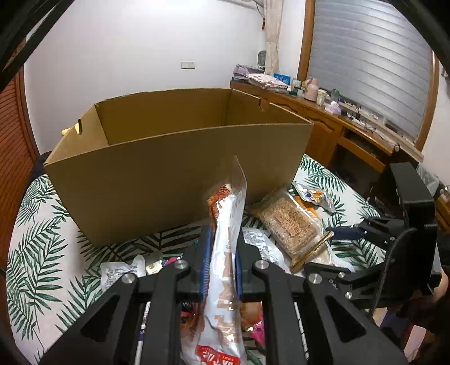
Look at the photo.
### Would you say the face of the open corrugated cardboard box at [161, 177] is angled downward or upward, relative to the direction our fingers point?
Down.

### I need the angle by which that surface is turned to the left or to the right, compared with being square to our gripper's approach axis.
Right by 30 degrees.

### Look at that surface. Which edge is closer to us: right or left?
Left.

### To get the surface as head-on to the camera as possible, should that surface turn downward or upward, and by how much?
Turn it up by 38 degrees.

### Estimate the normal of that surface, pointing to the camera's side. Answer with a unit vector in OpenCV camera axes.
(0.45, 0.63, -0.63)

